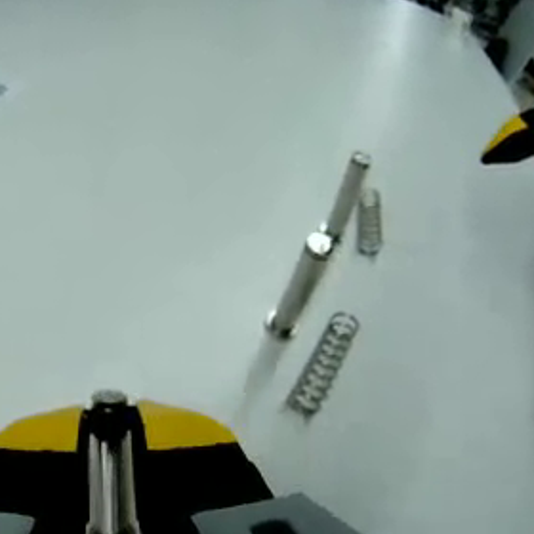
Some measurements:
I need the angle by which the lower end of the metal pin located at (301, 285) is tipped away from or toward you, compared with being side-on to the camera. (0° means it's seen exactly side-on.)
47 degrees away from me
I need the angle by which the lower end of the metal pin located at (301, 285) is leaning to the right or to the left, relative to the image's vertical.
27 degrees to the left
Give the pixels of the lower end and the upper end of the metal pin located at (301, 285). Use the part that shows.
(274, 335) and (325, 233)
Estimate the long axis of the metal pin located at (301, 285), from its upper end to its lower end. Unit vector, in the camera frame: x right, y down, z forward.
[-0.25, 0.65, 0.72]
